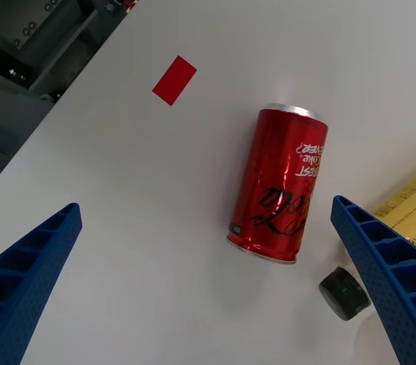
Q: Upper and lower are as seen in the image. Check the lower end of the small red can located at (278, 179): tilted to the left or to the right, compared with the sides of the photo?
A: To the left.
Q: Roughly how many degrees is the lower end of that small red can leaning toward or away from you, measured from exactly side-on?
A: 0°.
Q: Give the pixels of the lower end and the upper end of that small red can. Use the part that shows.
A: (259, 255) and (296, 106)
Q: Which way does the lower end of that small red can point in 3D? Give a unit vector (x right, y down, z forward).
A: x=-0.27, y=0.96, z=0.06
